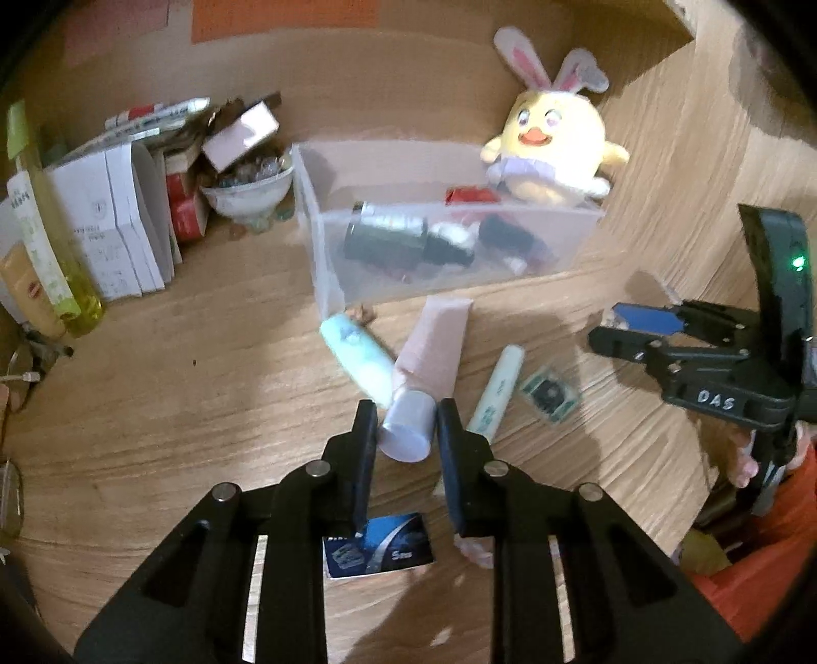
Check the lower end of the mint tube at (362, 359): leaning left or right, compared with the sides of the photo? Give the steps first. Ends: lower (393, 403); upper (332, 314)
Result: right
